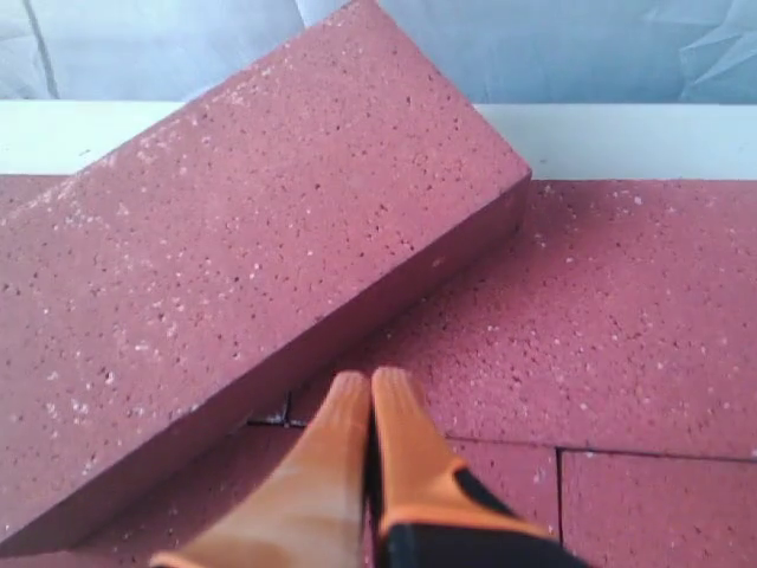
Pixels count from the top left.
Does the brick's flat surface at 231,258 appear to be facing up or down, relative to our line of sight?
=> Up.
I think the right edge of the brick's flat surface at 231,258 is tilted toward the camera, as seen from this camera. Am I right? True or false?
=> True.
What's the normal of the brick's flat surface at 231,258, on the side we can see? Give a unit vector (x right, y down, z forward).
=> (-0.14, -0.33, -0.93)
